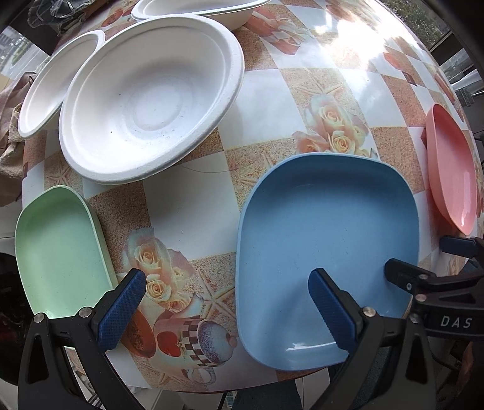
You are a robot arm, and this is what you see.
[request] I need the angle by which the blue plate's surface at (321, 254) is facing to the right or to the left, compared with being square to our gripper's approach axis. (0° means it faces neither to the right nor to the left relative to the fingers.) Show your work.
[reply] Normal (right, down, forward): (0.03, -0.07, -1.00)
Fingers: (-0.08, -0.22, 0.97)
Result: Left by 3 deg
